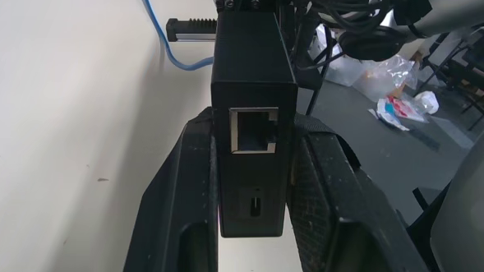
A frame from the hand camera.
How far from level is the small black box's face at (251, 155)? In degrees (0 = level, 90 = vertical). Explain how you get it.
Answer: Normal (right, down, forward): [-0.03, 0.50, -0.87]
Up: [0.41, -0.68, -0.61]
Result: 80°
